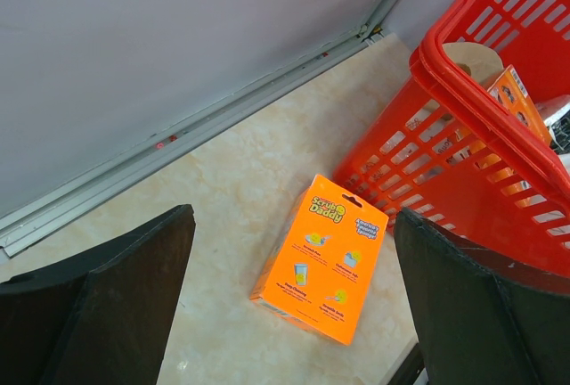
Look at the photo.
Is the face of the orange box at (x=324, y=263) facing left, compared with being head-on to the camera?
no
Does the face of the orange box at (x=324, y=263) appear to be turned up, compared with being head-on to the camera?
yes
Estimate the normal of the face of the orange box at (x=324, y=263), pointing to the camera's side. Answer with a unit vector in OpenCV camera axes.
[0.32, -0.34, -0.88]
